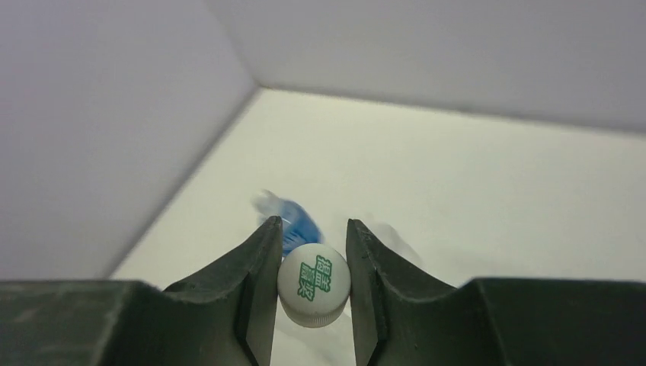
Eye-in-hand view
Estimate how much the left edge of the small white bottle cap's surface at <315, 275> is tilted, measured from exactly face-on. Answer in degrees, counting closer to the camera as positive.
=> 1
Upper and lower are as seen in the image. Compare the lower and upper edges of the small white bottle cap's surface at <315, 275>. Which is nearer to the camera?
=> Lower.
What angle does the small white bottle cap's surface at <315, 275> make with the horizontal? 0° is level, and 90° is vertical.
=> 23 degrees.
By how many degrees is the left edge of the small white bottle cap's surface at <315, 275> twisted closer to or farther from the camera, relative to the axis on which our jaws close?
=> 2 degrees closer.
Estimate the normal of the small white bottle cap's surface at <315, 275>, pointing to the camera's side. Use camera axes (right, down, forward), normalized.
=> [0.04, -0.62, -0.78]
